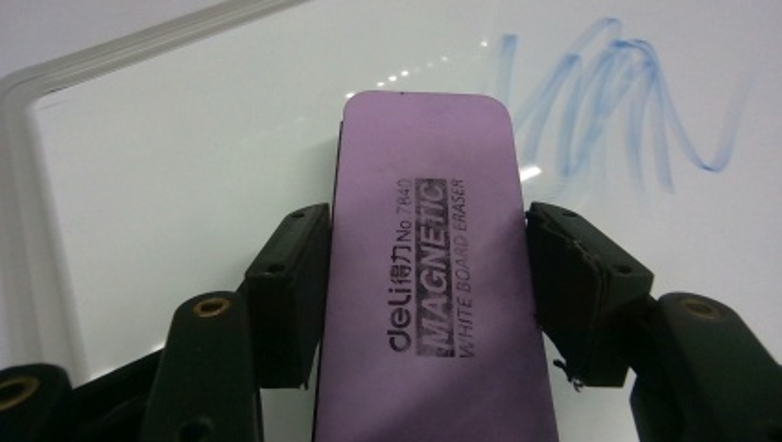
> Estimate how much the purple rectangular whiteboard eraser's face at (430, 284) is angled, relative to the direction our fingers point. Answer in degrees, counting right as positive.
2
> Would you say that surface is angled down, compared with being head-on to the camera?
no
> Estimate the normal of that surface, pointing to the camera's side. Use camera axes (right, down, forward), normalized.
(0.03, -0.44, -0.90)
